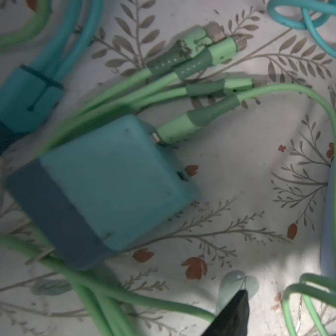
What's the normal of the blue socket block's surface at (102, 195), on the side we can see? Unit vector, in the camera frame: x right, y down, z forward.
[-0.28, -0.03, -0.96]
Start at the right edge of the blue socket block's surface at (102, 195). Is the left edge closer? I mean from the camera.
No
